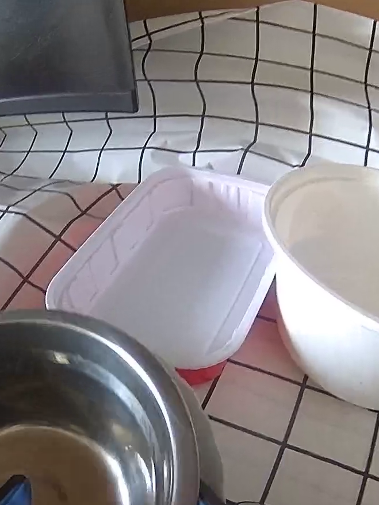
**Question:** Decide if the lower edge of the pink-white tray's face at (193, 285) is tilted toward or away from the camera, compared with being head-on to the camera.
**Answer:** toward

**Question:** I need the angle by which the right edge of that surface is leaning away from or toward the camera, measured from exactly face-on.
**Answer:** 0 degrees

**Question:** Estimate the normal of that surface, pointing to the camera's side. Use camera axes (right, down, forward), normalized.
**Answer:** x=-0.02, y=-0.74, z=-0.67

